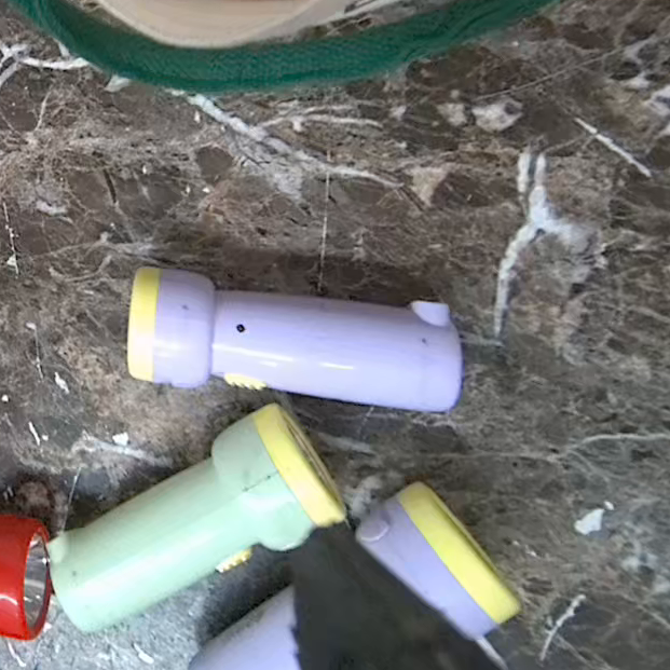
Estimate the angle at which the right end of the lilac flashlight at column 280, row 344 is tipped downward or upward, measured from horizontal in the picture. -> down by 9°
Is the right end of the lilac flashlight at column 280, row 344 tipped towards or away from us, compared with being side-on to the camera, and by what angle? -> away by 9°
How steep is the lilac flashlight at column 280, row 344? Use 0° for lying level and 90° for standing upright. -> 7°
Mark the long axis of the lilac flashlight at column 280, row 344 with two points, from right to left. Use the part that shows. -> column 461, row 371 and column 129, row 321
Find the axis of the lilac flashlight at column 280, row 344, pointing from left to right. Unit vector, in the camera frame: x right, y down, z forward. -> [0.97, 0.09, 0.22]
